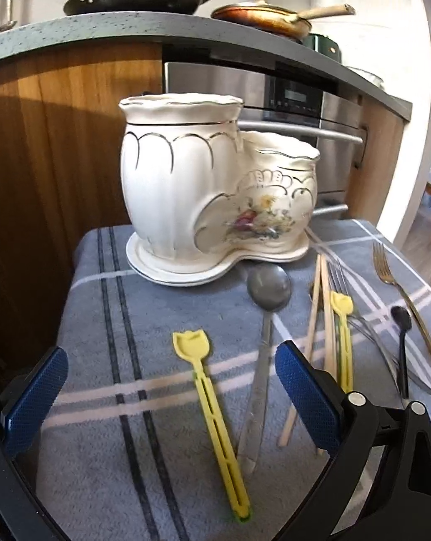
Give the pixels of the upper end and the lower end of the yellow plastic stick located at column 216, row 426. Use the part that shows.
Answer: column 187, row 328 and column 243, row 521
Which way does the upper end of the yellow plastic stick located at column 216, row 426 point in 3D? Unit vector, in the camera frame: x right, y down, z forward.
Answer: [-0.31, -0.63, 0.71]
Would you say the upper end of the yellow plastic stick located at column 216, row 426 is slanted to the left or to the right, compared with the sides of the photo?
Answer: left
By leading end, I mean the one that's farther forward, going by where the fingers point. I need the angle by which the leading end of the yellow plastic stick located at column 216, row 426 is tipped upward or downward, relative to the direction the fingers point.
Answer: up by 26 degrees
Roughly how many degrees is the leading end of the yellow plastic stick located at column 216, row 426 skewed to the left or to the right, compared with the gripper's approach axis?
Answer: left by 12 degrees
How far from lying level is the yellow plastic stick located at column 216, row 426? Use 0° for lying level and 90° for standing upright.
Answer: 0 degrees
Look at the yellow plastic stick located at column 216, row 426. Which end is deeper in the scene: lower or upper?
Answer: upper
